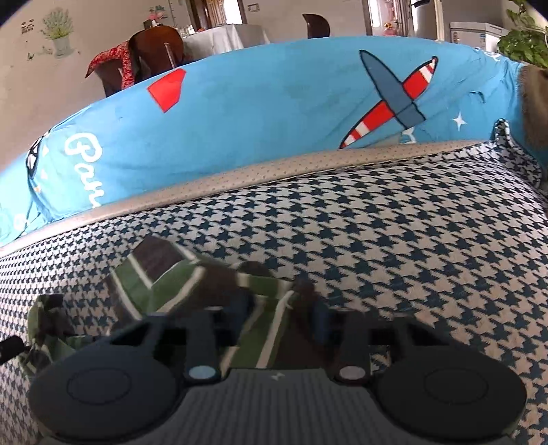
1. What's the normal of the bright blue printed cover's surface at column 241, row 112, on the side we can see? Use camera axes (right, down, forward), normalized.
x=-0.02, y=0.36, z=-0.93
